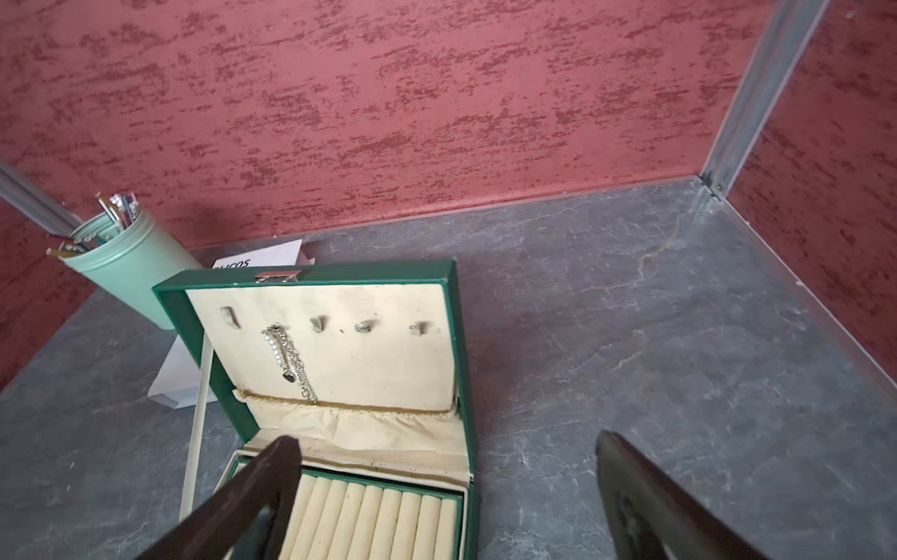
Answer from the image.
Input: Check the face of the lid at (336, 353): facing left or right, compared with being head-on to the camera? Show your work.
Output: Normal (right, down, forward): [-0.18, 0.50, -0.85]
Result: Left
